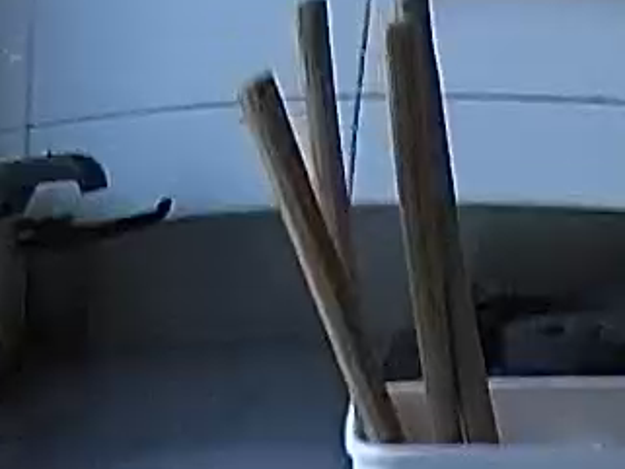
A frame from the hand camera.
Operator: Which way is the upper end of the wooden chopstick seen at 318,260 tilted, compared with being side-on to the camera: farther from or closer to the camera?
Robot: Closer to the camera
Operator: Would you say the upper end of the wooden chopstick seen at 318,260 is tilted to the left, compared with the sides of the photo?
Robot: Yes
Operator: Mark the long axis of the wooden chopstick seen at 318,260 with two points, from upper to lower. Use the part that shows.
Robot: 255,77 and 387,445
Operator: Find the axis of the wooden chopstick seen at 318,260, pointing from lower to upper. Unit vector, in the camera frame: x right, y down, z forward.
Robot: [-0.33, -0.84, -0.42]
